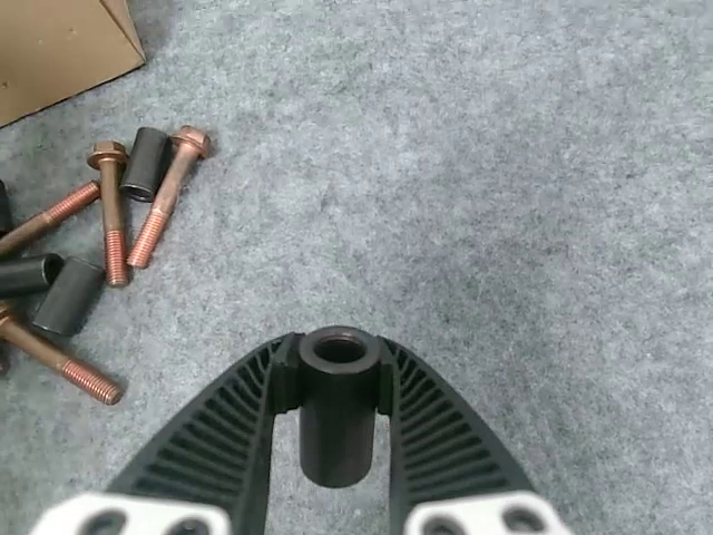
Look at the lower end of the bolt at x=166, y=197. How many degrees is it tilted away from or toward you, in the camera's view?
Toward me by 10°.
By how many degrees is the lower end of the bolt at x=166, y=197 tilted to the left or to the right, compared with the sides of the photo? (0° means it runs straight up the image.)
To the left by 25°.
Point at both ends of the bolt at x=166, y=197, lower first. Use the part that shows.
x=134, y=267 and x=198, y=129
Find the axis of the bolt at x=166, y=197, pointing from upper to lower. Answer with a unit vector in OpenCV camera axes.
(-0.34, 0.92, -0.18)
